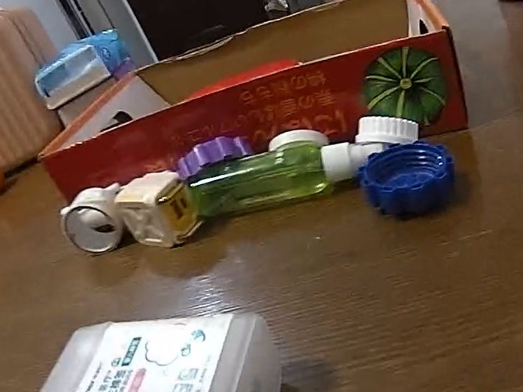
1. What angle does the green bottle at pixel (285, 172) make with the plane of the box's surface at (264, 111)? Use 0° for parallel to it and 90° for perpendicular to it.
4°.
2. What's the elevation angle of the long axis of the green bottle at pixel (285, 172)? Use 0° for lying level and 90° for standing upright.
1°.
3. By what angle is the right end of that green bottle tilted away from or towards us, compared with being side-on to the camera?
Towards us by 12°.
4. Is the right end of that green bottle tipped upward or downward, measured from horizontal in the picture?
Upward.
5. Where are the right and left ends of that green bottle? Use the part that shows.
(378, 147) and (192, 200)
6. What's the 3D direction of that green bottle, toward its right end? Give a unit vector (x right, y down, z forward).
x=0.93, y=-0.27, z=-0.26
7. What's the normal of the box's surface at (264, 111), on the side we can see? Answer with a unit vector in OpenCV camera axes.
x=-0.15, y=0.55, z=-0.82
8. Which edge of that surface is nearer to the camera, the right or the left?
The right edge.
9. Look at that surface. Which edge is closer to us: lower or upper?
The upper edge.
